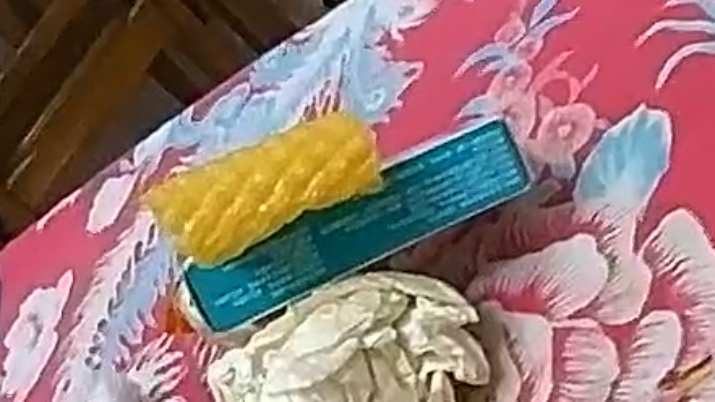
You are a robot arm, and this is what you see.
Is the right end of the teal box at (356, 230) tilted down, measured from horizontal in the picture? No
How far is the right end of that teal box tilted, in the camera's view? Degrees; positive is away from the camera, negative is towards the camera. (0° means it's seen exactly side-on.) -1
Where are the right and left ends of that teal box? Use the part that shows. (518, 147) and (198, 317)
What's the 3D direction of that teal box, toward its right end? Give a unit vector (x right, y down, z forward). x=0.89, y=-0.45, z=0.00
